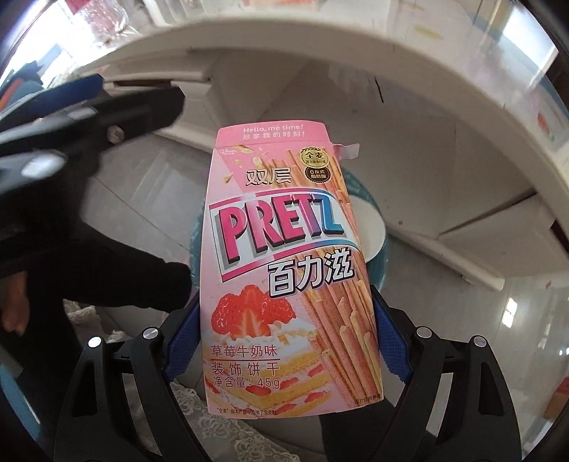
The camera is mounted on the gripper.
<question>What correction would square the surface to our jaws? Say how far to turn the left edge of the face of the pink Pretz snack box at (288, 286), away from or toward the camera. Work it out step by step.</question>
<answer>Normal (right, down, forward): x=0.00, y=-0.43, z=-0.90
Line between the fingertips: x=1.00, y=0.00, z=-0.01
Result: turn it away from the camera by 1°</answer>
